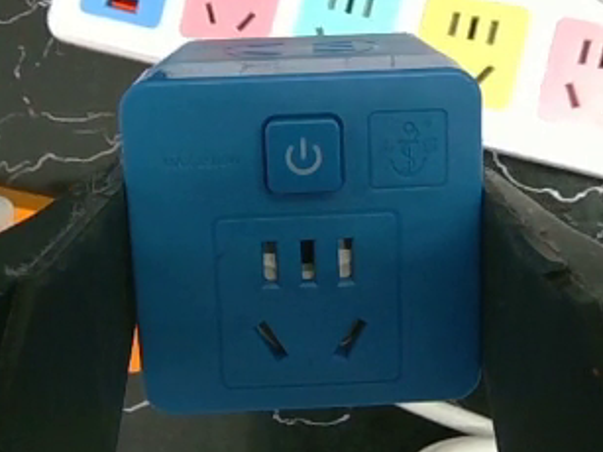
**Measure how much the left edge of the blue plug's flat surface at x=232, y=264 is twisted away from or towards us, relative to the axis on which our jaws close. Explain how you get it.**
Normal (right, down, forward): x=0.00, y=0.31, z=-0.95
Line between the fingertips: x=1.00, y=0.01, z=-0.02
Result: towards us by 1 deg

